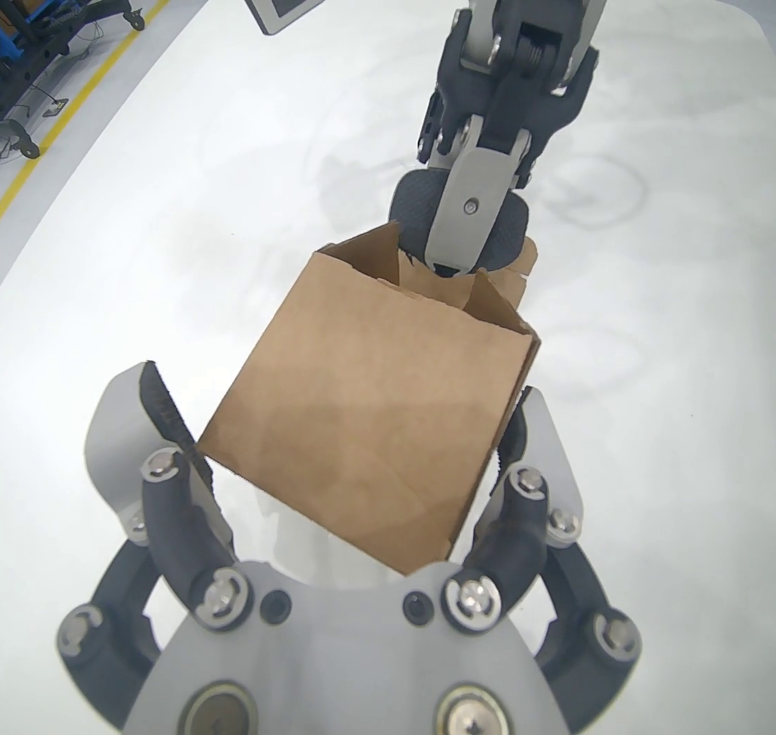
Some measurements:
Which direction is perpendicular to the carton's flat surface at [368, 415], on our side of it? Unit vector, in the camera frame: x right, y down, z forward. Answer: [0.01, -0.37, -0.93]
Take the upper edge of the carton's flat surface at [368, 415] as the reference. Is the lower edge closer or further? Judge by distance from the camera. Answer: Closer
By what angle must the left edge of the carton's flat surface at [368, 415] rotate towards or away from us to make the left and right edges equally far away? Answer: Turn it towards us by 3°
